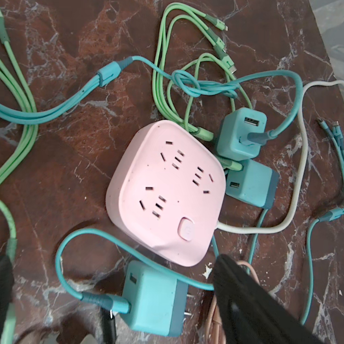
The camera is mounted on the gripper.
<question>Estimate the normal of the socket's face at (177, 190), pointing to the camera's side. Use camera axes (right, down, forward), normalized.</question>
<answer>(0.62, -0.06, -0.78)</answer>
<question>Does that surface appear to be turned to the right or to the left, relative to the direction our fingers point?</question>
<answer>Right</answer>
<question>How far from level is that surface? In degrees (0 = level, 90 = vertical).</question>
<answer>0 degrees</answer>
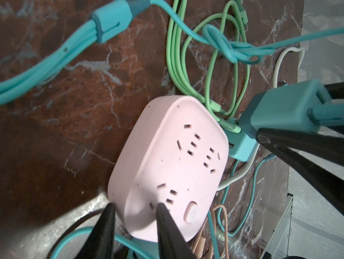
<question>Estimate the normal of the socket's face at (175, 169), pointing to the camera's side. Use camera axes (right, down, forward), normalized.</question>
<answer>(0.71, 0.15, -0.69)</answer>
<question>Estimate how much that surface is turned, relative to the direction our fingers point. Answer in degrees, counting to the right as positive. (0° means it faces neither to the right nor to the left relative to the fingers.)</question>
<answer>32</answer>
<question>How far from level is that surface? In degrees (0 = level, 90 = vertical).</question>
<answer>1 degree</answer>
